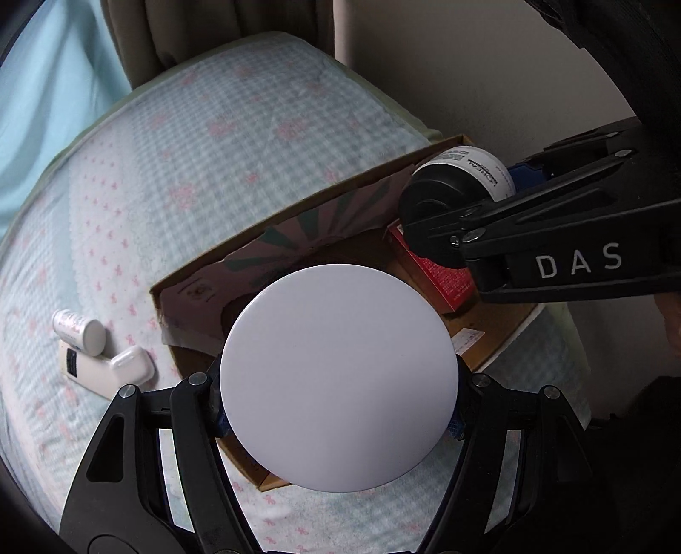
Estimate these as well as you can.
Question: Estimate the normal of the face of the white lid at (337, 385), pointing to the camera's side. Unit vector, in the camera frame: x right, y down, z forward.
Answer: x=0.01, y=-0.30, z=-0.95

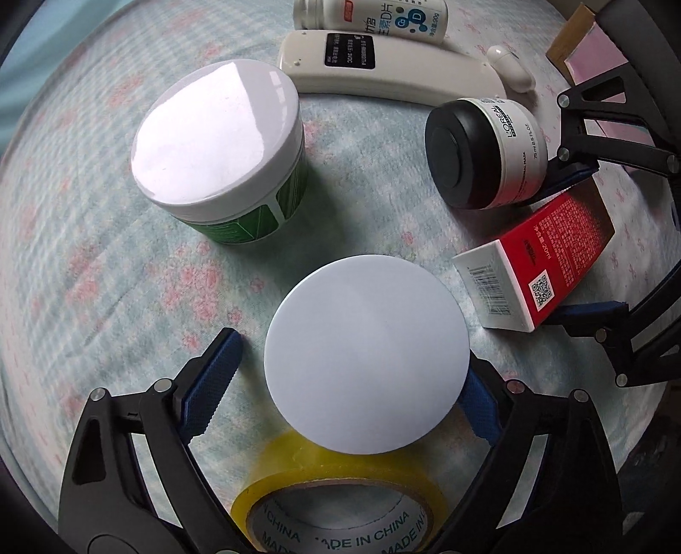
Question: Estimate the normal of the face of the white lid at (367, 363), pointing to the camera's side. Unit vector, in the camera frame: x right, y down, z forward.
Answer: x=0.03, y=-0.09, z=-1.00

